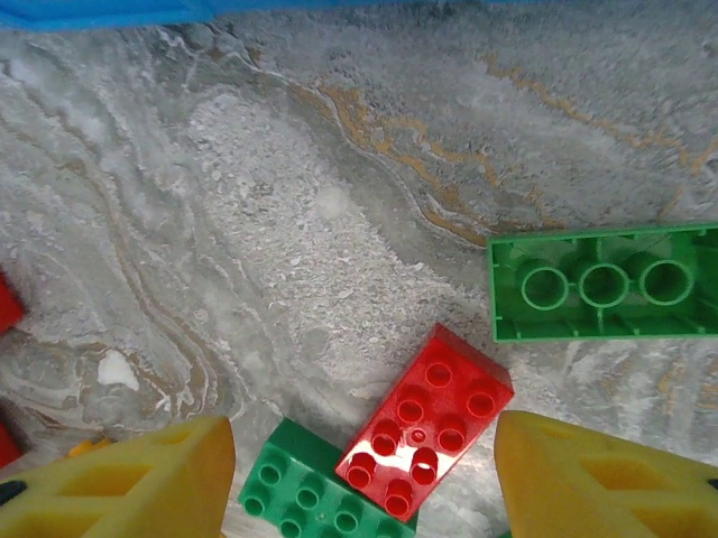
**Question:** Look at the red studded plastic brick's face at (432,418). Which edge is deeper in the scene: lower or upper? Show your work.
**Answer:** Normal (right, down, forward): x=-0.16, y=0.19, z=-0.97
Result: lower

